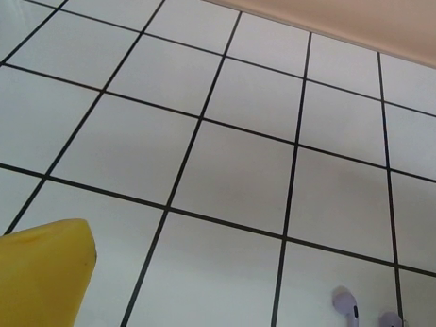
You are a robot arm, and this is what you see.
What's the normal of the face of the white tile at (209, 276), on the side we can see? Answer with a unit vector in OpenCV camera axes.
x=0.12, y=-0.54, z=-0.83
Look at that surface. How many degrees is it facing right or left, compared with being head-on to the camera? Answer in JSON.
{"direction": "right", "degrees": 6}
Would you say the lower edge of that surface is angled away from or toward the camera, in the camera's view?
Toward
